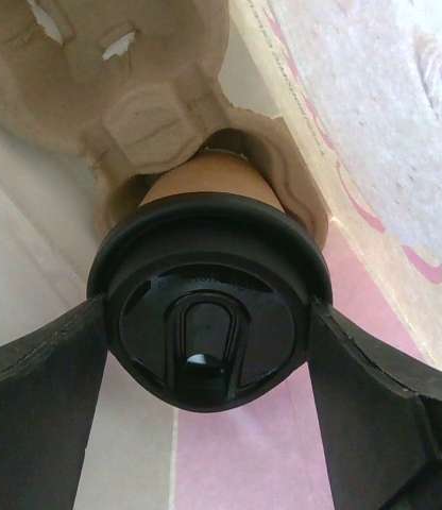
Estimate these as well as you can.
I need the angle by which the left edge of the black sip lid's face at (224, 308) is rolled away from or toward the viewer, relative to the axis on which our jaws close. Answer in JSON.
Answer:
{"direction": "away", "degrees": 2}
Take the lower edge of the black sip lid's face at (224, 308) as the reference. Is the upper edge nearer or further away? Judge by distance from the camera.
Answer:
Nearer.
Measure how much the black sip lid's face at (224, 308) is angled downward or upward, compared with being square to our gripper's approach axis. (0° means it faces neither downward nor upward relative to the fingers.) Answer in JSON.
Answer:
{"direction": "up", "degrees": 23}
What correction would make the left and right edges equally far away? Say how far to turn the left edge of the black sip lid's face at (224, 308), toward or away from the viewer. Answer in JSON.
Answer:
{"turn": "toward", "degrees": 2}
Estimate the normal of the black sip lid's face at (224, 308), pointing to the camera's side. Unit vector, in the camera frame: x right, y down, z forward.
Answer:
(-0.04, 0.45, -0.89)
